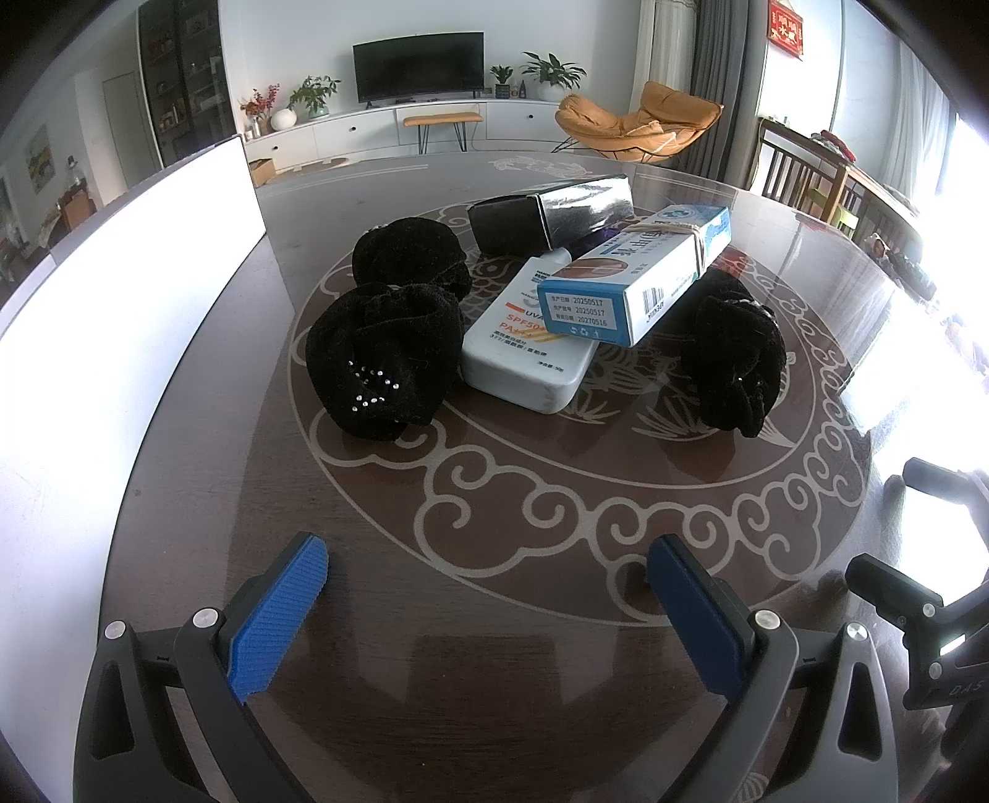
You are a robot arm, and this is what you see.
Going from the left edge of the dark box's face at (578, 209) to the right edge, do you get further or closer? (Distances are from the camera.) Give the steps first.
Normal (right, down, forward): x=0.74, y=0.20, z=-0.65
Result: Further.
